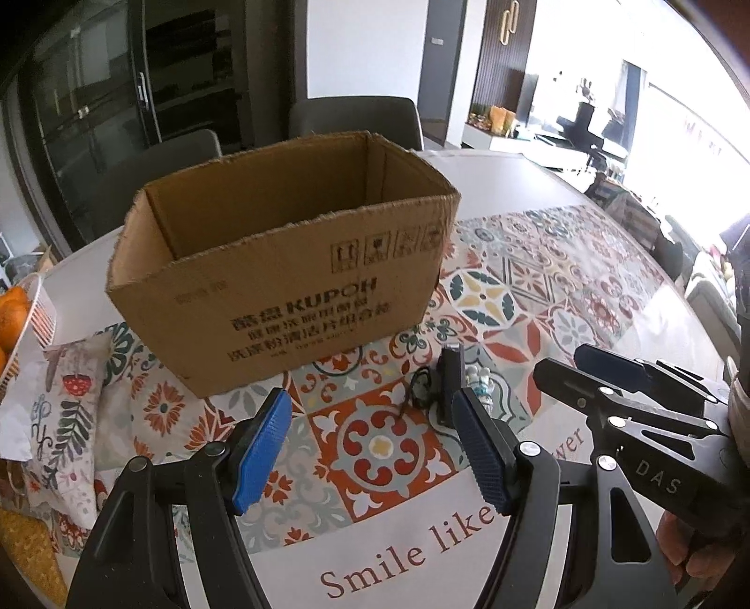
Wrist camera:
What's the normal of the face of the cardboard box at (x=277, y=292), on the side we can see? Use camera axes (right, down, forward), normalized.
x=0.40, y=0.73, z=-0.55

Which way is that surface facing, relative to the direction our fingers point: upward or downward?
Down.

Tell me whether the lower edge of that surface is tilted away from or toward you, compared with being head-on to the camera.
Away.

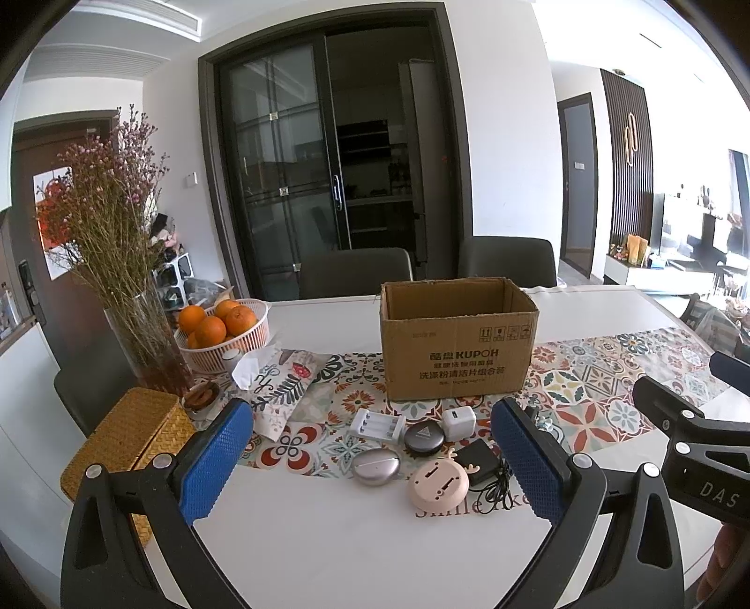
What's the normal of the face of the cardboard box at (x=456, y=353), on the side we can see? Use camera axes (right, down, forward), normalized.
x=-0.10, y=0.45, z=-0.89

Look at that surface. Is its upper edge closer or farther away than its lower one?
Closer.

